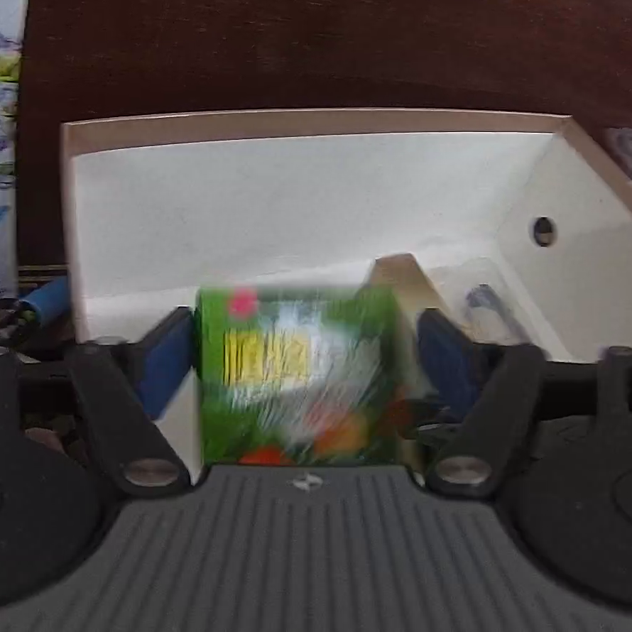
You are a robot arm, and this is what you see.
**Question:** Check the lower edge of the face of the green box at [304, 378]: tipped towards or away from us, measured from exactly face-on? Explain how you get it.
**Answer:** Normal (right, down, forward): (0.13, -0.33, -0.94)
Result: Towards.

